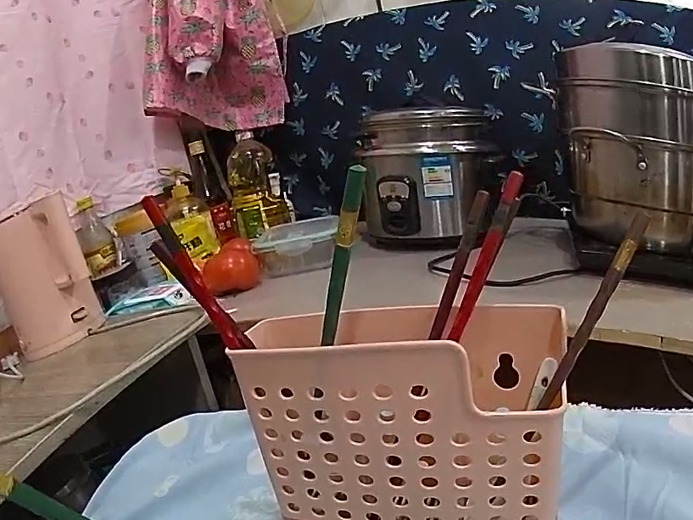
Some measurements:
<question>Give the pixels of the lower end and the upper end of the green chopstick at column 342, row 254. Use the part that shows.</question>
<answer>column 327, row 345 and column 358, row 164</answer>
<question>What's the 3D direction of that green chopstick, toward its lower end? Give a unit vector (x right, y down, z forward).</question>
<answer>x=-0.15, y=0.91, z=0.38</answer>
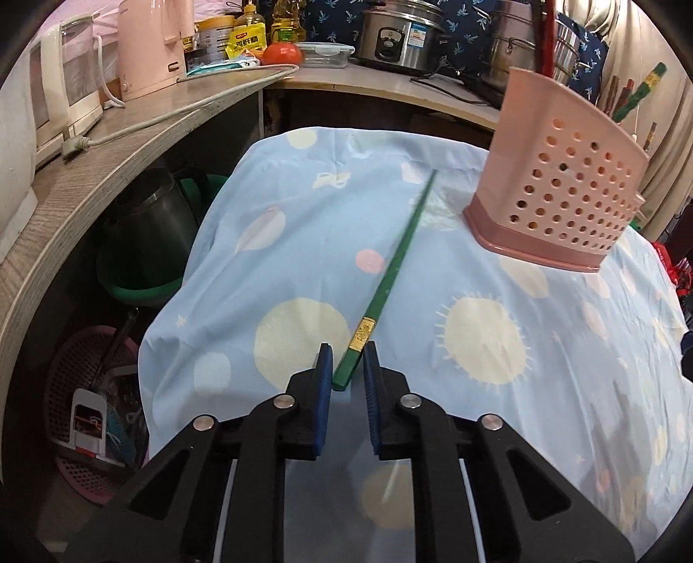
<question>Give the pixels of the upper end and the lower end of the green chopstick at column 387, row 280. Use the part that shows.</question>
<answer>column 435, row 169 and column 335, row 390</answer>
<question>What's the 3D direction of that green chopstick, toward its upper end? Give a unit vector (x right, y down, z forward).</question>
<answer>x=0.41, y=-0.69, z=0.59</answer>
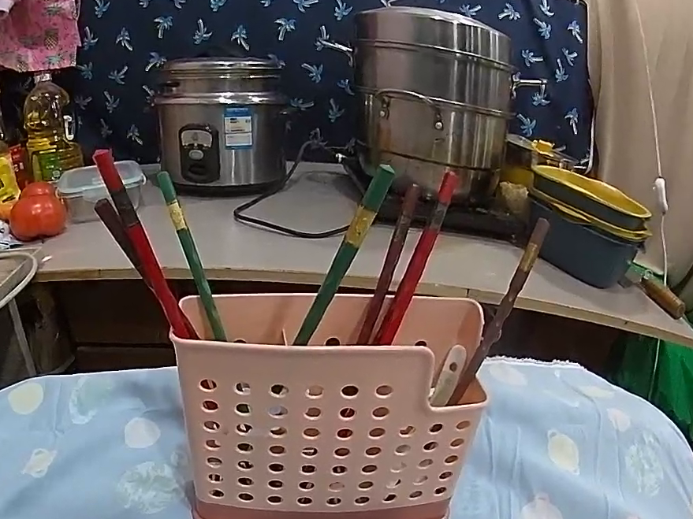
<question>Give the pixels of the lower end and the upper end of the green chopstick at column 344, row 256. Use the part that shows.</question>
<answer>column 298, row 347 and column 388, row 165</answer>
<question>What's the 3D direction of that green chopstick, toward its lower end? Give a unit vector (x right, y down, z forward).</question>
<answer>x=-0.43, y=0.83, z=0.35</answer>
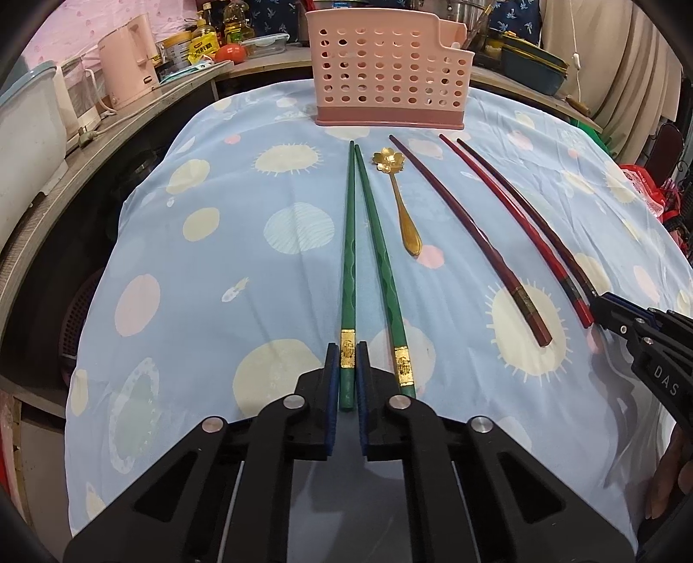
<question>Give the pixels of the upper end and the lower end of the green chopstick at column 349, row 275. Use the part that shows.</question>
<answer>column 351, row 141 and column 346, row 410</answer>
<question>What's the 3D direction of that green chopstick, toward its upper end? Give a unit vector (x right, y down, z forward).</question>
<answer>x=0.02, y=-0.82, z=0.57</answer>
